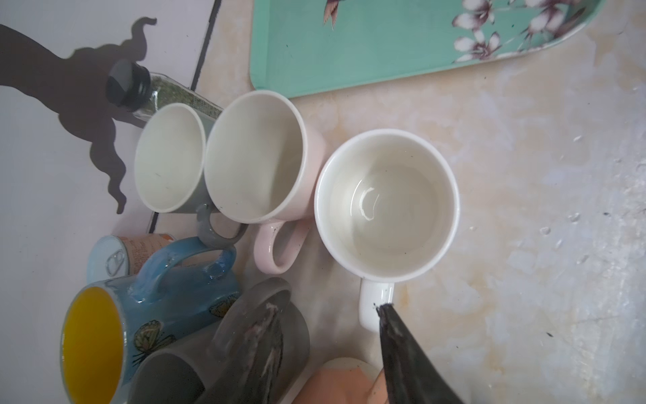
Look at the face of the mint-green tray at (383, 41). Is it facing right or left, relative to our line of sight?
left
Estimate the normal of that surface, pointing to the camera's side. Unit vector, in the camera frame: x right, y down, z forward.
x=-0.38, y=-0.07, z=-0.92
